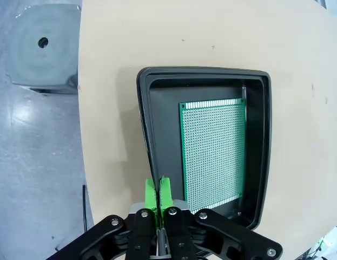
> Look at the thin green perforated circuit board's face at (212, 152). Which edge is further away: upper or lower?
The lower edge.
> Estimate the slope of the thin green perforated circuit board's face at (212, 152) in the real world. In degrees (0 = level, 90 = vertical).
4°.
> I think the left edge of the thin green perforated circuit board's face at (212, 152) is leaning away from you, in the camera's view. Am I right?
No.
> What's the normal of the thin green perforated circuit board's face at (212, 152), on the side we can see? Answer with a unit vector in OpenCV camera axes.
[0.36, 0.15, -0.92]
